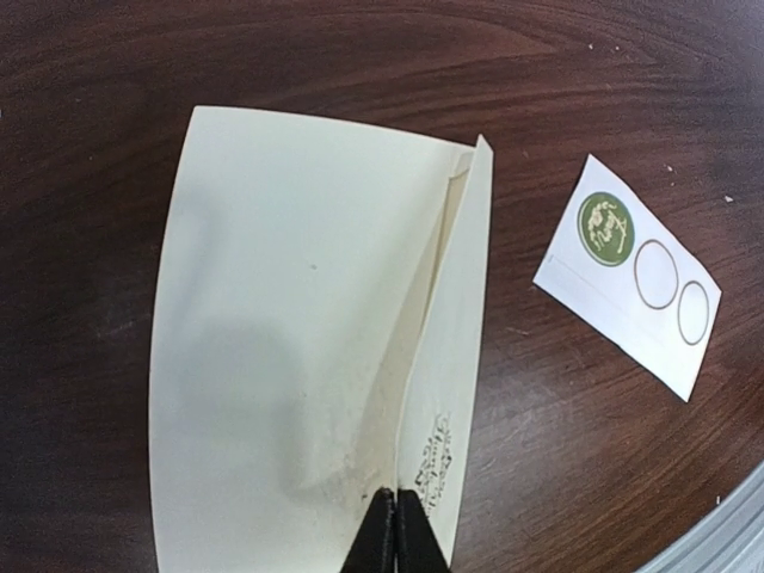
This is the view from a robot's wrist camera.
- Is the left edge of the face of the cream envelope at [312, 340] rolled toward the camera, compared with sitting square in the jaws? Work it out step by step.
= Normal (right, down, forward): x=0.18, y=-0.09, z=-0.98
Line between the fingertips: x=1.00, y=0.00, z=-0.03
Result: yes
